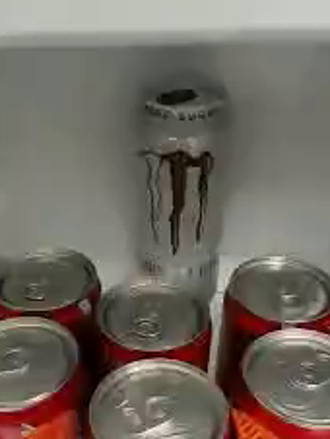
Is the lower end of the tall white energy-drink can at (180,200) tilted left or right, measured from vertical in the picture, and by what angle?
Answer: 1 degree right
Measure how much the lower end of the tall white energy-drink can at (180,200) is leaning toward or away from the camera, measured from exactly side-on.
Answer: 28 degrees away
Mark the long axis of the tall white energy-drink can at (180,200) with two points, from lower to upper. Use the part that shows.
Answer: (181,301) and (179,84)
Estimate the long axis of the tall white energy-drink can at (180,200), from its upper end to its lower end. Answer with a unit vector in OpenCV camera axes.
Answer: (0.04, 0.88, 0.48)
